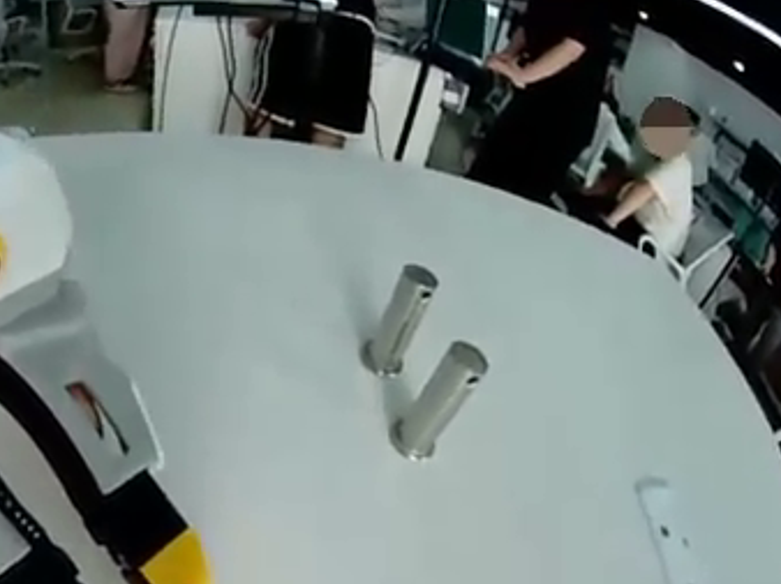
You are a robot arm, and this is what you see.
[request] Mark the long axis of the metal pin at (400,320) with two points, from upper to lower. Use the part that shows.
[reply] (424,268) and (374,373)
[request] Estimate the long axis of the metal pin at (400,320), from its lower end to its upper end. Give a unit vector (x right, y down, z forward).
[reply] x=0.36, y=-0.78, z=-0.51
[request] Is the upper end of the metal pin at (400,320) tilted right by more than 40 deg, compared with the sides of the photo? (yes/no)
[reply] No
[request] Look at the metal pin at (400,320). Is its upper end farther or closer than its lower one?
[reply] Closer
